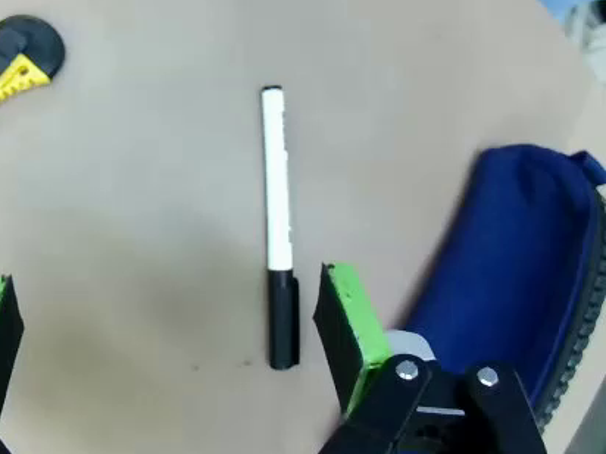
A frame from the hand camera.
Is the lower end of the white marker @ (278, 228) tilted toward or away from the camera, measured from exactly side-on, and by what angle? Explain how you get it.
Ends: lower (282, 369); upper (268, 87)
Axis, upper to lower (right, down, forward): [0.06, 1.00, 0.07]
Result: away by 4 degrees
